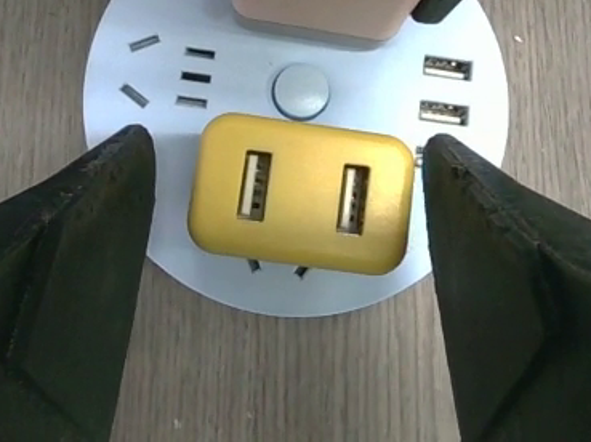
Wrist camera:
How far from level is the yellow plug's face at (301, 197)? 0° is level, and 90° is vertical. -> 2°
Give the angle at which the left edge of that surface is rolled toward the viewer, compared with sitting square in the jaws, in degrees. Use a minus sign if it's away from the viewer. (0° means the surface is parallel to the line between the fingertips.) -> 3
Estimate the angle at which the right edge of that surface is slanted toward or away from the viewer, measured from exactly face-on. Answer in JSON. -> {"direction": "away", "degrees": 3}
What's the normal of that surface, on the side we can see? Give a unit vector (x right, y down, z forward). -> (0.05, 0.02, -1.00)
